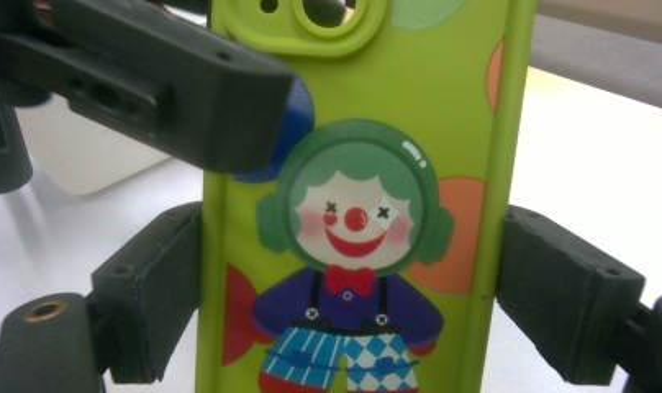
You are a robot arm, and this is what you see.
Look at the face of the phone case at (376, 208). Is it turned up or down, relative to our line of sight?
down

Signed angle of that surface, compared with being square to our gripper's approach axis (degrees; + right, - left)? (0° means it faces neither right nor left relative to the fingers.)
-2

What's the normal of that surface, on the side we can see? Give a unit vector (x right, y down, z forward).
(0.03, 0.14, -0.99)

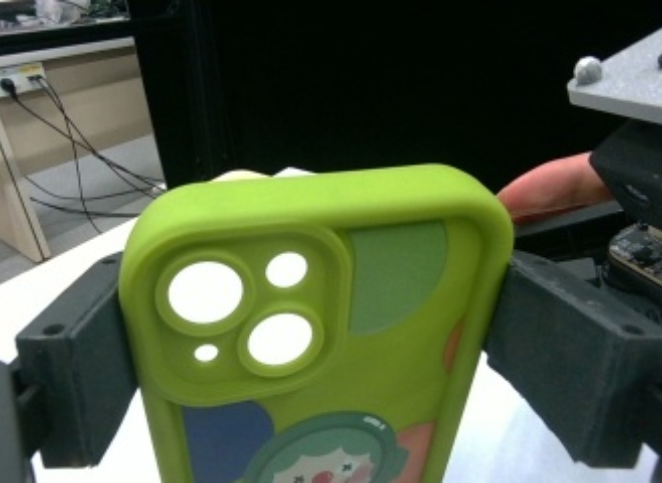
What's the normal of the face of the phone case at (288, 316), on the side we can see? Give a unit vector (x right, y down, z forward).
(0.27, 0.40, -0.87)

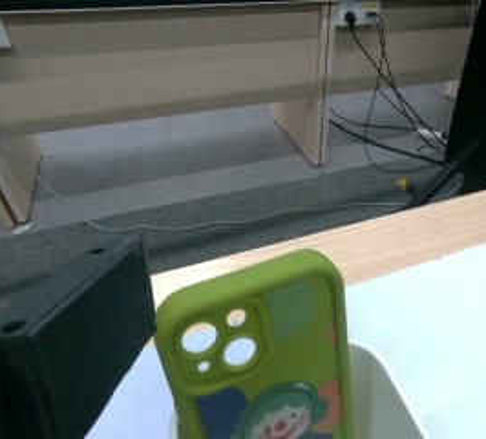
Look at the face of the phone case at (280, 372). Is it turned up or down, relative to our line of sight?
down

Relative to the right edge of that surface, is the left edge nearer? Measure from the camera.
yes

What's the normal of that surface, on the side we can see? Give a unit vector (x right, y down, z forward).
(0.26, 0.35, -0.90)

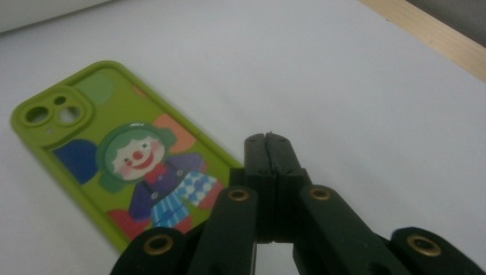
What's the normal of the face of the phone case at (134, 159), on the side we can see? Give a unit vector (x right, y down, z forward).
(0.09, -0.48, -0.87)

